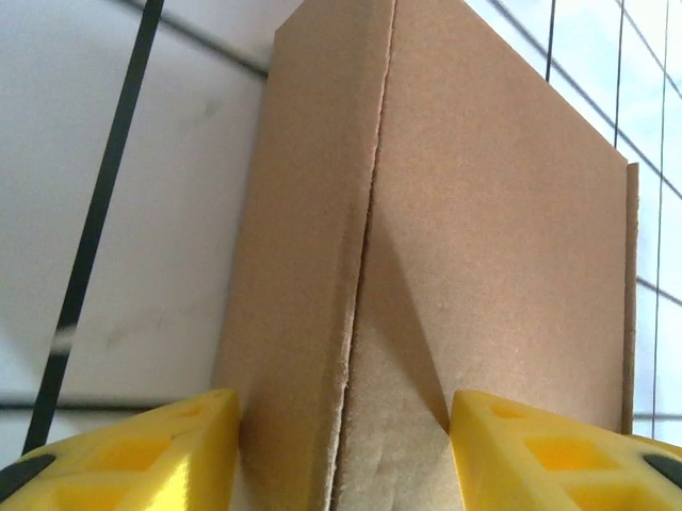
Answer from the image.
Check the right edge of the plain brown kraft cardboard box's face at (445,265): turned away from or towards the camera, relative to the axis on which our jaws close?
away
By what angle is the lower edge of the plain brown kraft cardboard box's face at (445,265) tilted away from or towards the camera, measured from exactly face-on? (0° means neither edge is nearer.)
towards by 7 deg
